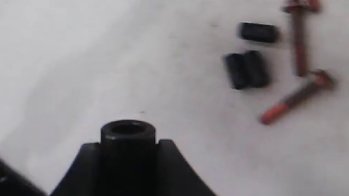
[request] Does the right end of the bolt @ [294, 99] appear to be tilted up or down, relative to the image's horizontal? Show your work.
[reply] Ends: right [330, 76]; left [261, 122]
Result: Up
